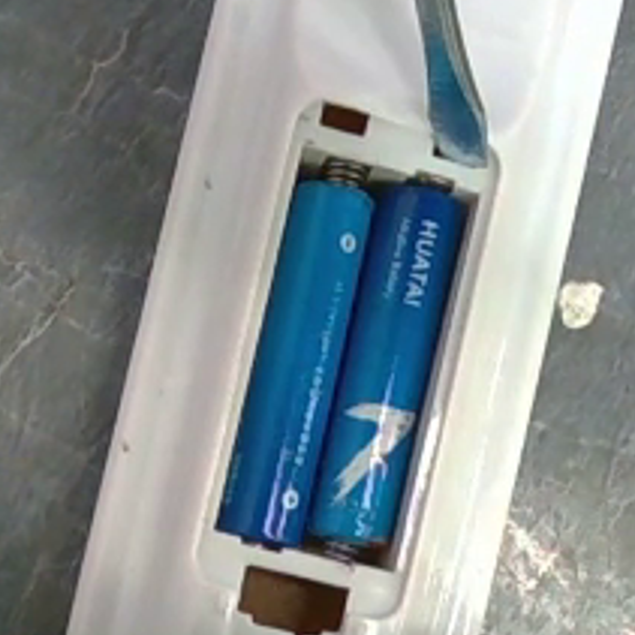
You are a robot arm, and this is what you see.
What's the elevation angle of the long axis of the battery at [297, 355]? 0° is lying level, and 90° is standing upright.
1°.

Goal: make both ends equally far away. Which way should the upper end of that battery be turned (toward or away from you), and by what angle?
Turn it 8° toward me.

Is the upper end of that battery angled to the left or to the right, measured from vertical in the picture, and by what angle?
13° to the right.

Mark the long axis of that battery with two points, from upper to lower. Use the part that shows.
[341, 161] and [255, 542]

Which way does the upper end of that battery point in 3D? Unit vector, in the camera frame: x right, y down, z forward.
x=0.22, y=-0.96, z=0.16

